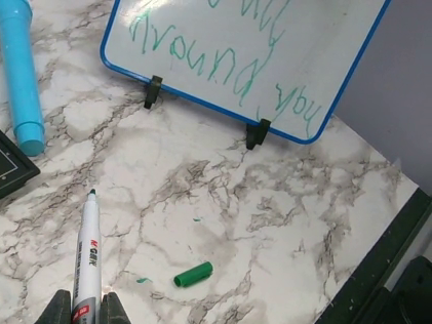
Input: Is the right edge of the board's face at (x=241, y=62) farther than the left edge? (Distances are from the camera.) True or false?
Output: true
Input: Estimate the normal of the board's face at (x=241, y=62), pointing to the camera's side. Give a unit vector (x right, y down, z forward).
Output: (0.31, 0.02, -0.95)
